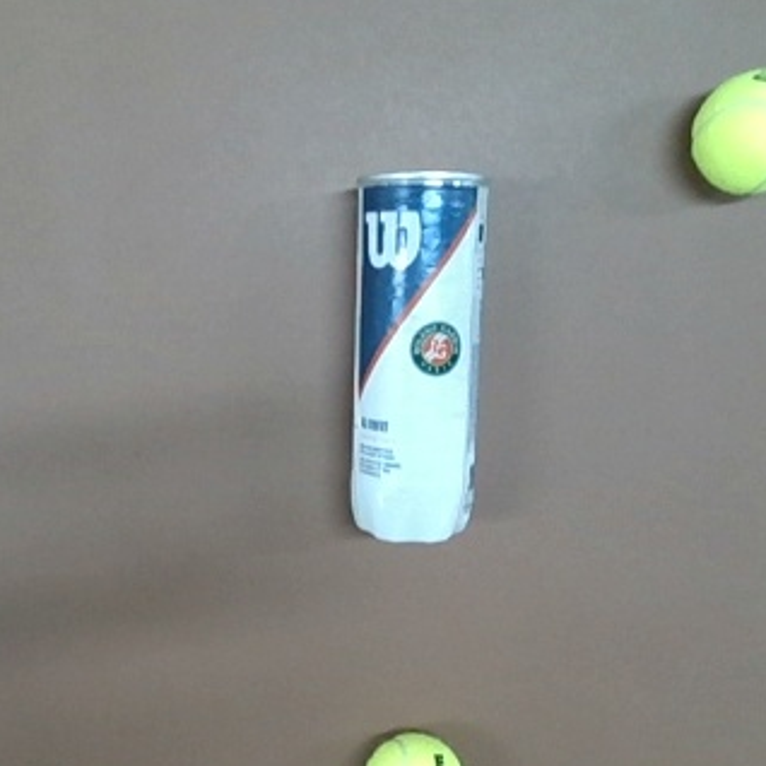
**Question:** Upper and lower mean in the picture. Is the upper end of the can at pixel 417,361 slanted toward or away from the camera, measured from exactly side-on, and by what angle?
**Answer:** Toward by 8 degrees.

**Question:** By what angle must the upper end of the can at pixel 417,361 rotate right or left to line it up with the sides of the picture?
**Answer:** Turn it left by 2 degrees.

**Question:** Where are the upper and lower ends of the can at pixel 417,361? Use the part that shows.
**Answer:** 424,172 and 410,541

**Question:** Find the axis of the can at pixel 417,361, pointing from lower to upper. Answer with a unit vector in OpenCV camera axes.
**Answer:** (0.02, -0.99, -0.15)

